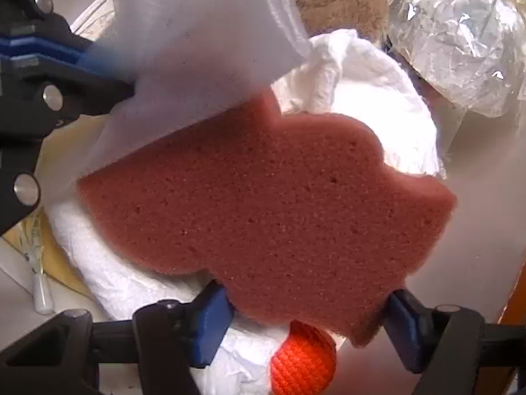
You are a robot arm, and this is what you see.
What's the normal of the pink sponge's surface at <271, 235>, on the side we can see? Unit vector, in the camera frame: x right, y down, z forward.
x=-0.18, y=0.24, z=-0.96
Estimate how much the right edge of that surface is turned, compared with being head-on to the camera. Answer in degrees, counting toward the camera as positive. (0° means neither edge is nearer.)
10
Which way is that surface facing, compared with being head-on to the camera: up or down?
Down
